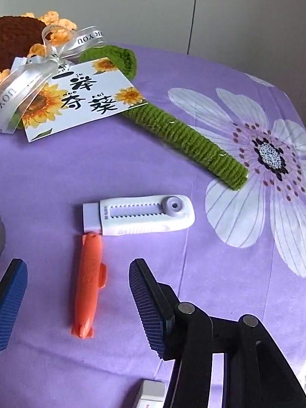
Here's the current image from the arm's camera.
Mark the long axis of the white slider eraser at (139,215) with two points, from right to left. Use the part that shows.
(195,212) and (83,218)
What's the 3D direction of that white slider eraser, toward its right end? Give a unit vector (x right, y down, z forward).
(0.98, -0.05, 0.21)
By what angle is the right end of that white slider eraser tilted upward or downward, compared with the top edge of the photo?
3 degrees up
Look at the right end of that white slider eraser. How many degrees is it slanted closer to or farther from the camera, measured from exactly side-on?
9 degrees farther
